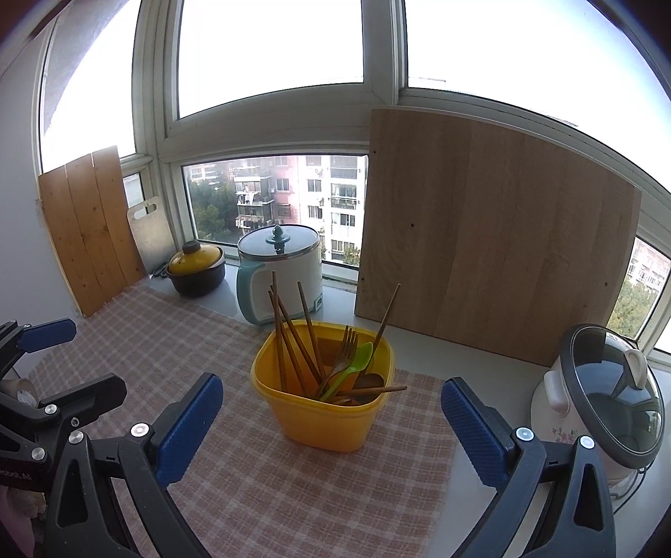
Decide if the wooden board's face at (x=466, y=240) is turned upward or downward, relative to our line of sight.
downward
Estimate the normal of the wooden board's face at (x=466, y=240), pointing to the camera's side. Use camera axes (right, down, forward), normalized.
x=-0.41, y=0.33, z=-0.85
